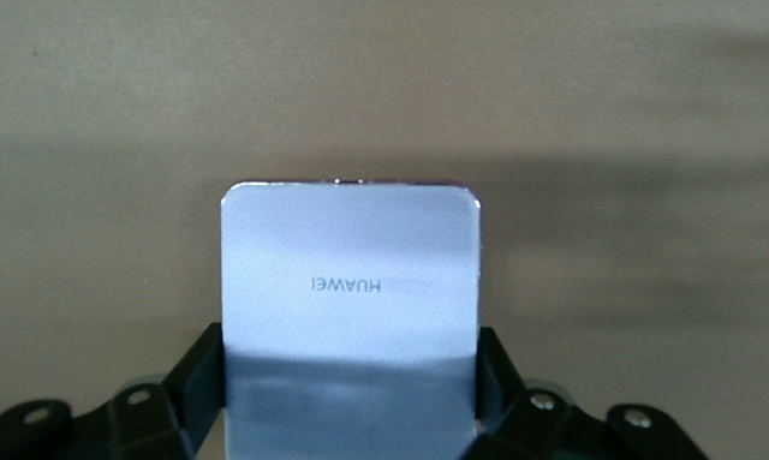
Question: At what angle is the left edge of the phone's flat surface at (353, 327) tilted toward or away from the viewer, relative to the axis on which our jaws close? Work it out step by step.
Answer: Normal (right, down, forward): x=-0.04, y=0.14, z=-0.99
Line between the fingertips: x=1.00, y=-0.01, z=0.00
Result: away by 3°

